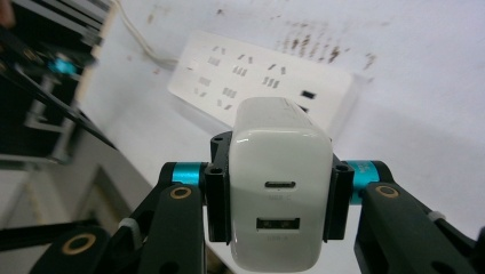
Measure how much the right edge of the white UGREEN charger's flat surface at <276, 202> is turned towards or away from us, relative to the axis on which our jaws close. towards by 2°
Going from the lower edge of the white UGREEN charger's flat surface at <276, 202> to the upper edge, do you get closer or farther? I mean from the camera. closer
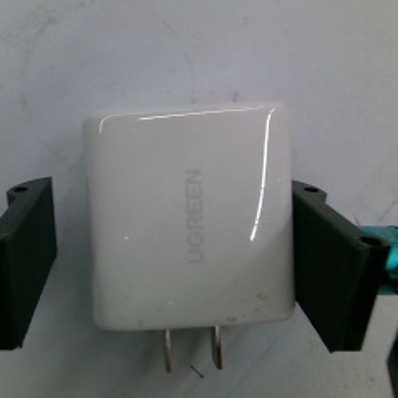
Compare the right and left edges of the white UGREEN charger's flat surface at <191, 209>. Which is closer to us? left
